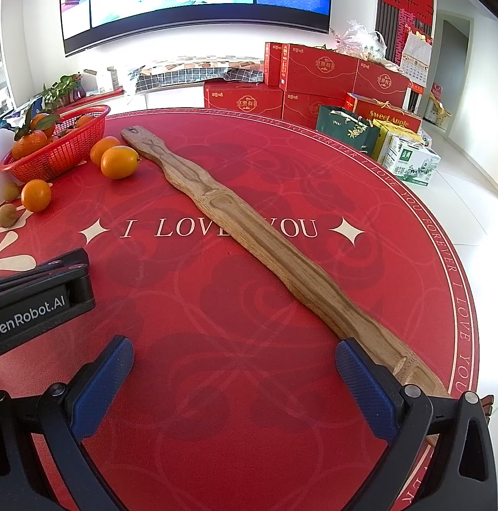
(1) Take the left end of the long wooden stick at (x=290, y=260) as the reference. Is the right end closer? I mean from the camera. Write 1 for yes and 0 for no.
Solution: 1
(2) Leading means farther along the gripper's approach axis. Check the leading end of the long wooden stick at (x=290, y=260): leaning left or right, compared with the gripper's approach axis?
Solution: Left.
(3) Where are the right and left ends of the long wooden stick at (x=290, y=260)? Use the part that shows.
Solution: (x=441, y=405) and (x=121, y=131)
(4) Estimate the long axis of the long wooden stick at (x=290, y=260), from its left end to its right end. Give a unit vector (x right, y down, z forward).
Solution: [0.66, 0.60, -0.45]
